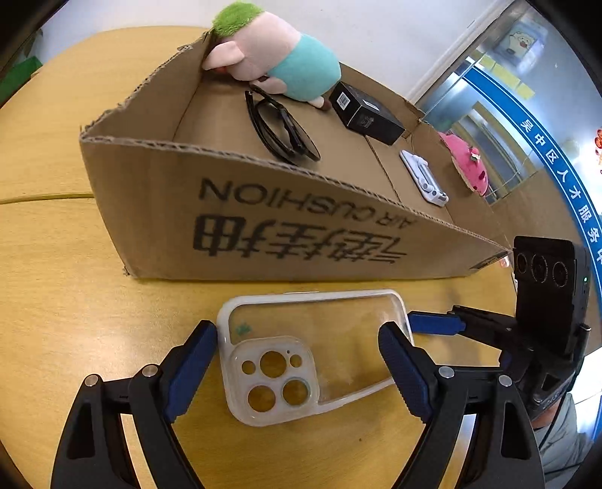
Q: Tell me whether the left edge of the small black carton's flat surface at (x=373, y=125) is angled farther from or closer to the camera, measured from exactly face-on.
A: Closer to the camera
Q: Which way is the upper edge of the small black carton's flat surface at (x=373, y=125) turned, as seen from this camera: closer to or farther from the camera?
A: Closer to the camera
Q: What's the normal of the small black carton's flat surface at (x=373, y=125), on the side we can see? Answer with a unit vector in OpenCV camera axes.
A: x=0.20, y=0.87, z=-0.44
